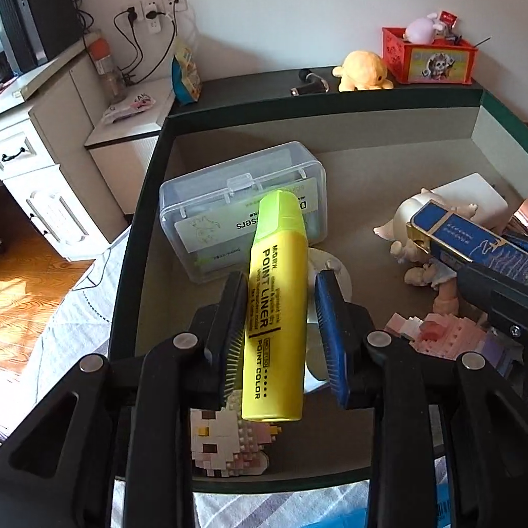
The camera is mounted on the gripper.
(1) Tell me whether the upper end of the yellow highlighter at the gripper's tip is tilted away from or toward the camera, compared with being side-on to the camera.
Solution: away from the camera
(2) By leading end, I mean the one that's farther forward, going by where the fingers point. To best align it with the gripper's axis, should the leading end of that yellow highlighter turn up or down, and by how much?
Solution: turn it down by 36°
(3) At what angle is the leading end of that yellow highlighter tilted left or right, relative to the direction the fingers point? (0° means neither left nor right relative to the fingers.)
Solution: right by 4°
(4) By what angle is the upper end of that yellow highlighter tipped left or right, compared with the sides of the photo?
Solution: right by 4°
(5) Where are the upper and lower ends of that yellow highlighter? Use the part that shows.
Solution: column 283, row 190 and column 269, row 421
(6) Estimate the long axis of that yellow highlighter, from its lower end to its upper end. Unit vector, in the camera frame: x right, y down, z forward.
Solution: (0.08, -0.89, 0.45)
